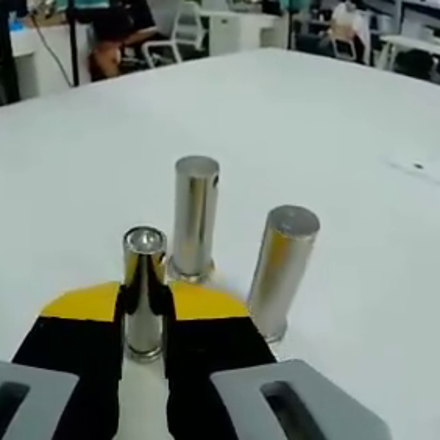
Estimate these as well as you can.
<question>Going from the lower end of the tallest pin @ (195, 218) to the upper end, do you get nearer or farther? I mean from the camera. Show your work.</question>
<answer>Ends: upper (201, 155); lower (187, 281)
Axis, lower to upper (right, down, forward): [0.12, -0.79, -0.60]
Result: nearer</answer>
